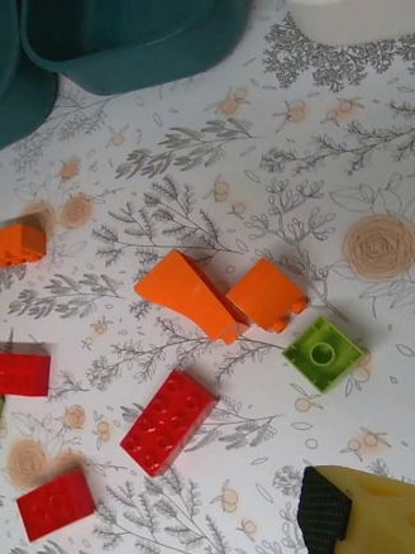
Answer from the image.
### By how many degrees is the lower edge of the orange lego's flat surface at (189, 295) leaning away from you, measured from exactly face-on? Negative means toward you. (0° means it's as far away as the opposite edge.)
-9

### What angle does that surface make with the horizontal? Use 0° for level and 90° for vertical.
1°

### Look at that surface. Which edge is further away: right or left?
the left edge

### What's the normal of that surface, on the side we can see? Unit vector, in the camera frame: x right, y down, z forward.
(-0.35, -0.17, -0.92)

